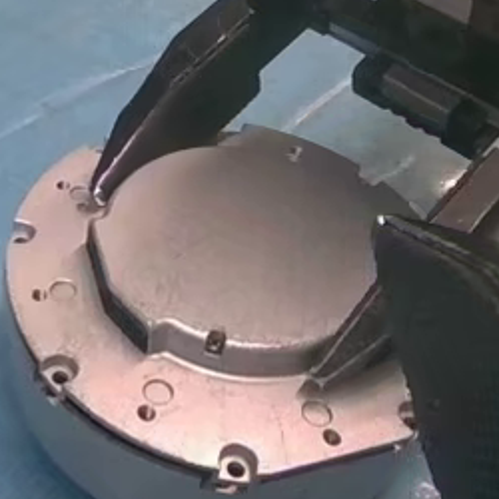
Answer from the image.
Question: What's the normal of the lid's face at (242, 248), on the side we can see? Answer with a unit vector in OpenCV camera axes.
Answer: [0.11, -0.65, -0.75]

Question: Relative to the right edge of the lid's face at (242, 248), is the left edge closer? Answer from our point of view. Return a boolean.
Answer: True

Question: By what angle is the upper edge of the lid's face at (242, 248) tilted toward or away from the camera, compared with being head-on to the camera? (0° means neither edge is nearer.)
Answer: 41 degrees away.

